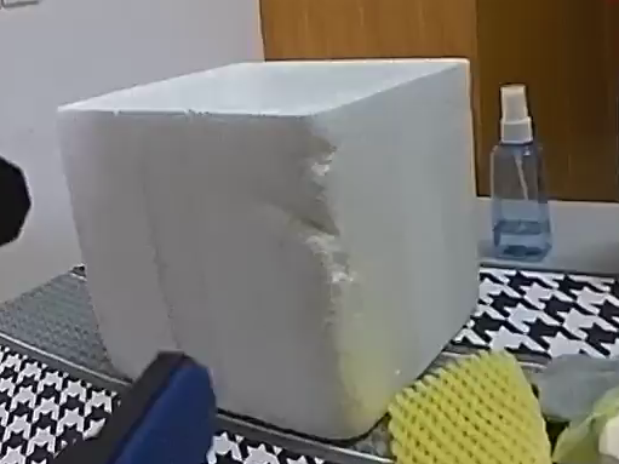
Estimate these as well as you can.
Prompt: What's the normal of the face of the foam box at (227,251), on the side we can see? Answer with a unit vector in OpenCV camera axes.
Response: [-0.53, 0.32, -0.78]

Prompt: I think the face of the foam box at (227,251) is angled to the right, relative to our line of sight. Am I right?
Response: No

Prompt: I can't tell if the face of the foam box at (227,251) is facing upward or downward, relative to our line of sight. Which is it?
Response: Down

